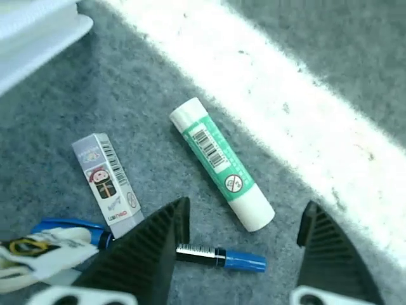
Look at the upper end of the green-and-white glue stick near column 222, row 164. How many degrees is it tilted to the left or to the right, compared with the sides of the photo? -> 34 deg left
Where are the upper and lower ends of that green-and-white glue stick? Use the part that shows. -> column 181, row 104 and column 264, row 226
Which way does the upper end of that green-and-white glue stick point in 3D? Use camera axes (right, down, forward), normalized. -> [-0.57, -0.82, 0.00]
